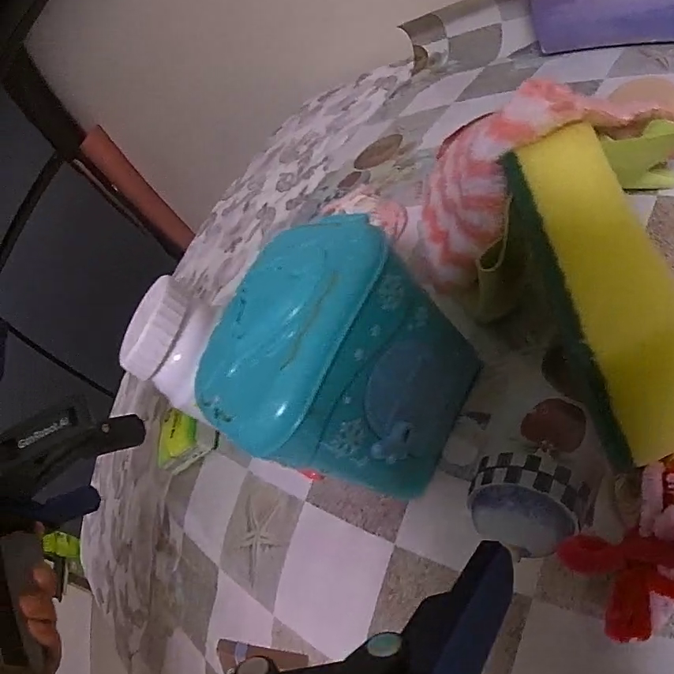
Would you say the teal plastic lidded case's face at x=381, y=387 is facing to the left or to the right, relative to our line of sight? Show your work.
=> Normal (right, down, forward): x=0.60, y=0.19, z=-0.77
Result: to the right
